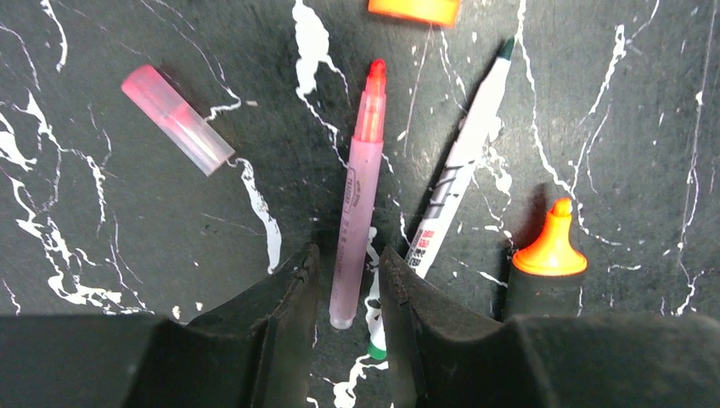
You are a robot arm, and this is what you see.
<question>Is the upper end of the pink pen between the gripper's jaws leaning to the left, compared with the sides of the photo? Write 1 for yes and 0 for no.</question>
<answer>0</answer>
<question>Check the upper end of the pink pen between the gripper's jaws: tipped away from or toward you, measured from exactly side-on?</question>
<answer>toward me</answer>
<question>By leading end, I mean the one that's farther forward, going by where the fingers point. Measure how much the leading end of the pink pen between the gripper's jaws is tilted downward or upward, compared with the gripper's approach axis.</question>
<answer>62 degrees upward</answer>
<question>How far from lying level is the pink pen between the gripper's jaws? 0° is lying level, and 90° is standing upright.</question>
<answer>1 degree</answer>
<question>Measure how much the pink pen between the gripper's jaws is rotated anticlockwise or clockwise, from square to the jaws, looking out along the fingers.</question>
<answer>8 degrees clockwise</answer>
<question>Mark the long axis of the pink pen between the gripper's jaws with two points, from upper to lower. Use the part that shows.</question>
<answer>(380, 59) and (340, 329)</answer>
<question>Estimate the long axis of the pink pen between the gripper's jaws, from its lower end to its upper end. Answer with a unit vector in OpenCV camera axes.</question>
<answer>x=0.14, y=-0.92, z=-0.37</answer>
